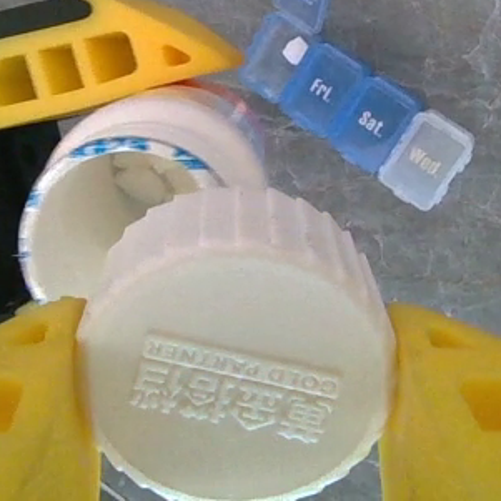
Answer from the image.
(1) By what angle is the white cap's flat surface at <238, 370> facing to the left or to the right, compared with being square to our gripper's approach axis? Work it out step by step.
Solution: Normal (right, down, forward): x=-0.01, y=0.47, z=-0.88
Fingers: x=-0.01, y=-0.63, z=0.77
Result: To the left by 1°.
